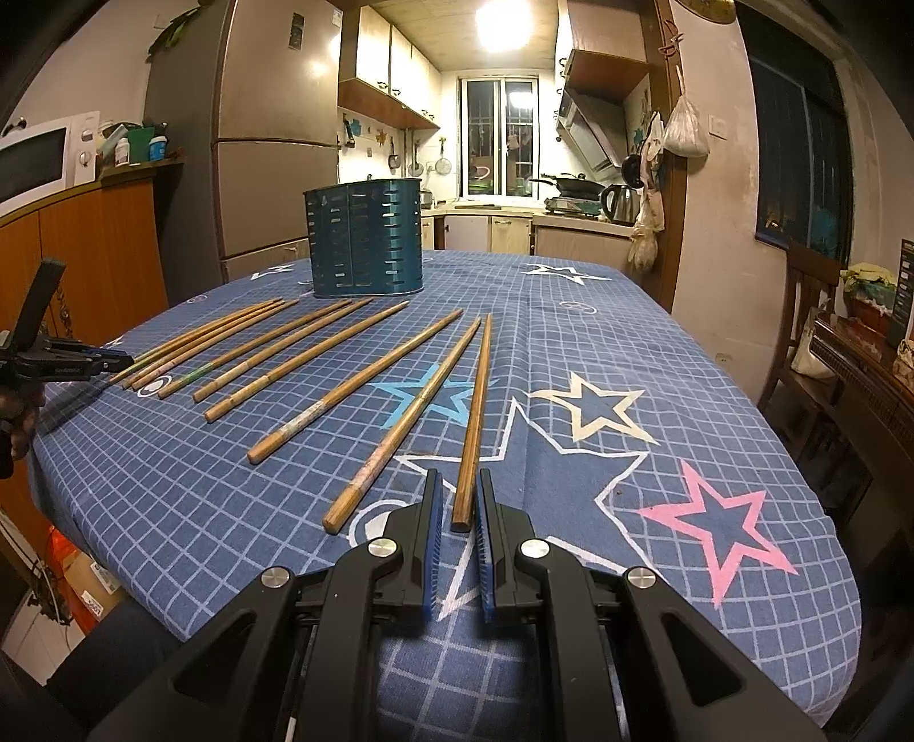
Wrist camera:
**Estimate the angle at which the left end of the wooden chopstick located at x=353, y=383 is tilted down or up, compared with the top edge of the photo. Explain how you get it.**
Ends: left x=249, y=460; right x=462, y=311
Result: 35° down

